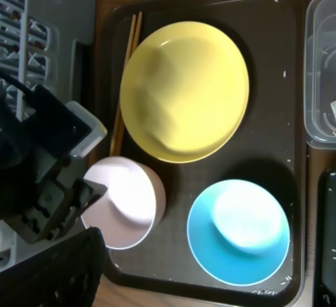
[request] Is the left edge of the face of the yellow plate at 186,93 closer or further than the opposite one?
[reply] further
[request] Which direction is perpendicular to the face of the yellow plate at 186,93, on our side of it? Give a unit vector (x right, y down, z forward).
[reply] [-0.51, -0.01, -0.86]
